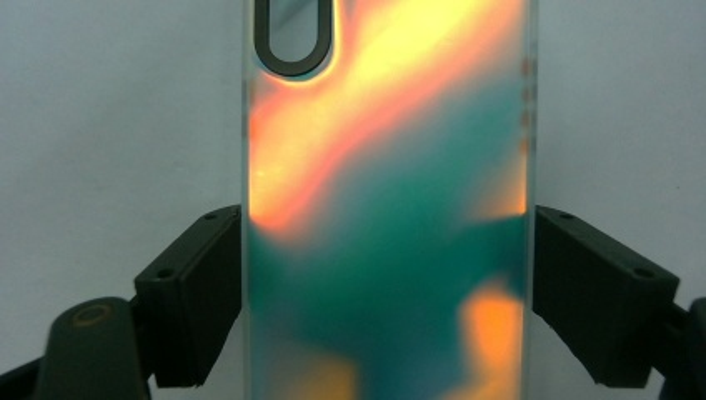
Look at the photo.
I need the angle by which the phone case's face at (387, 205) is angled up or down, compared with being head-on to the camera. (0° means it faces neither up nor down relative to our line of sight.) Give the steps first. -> Normal (right, down, forward): (-0.01, 0.05, -1.00)
Result: Down by 4°.
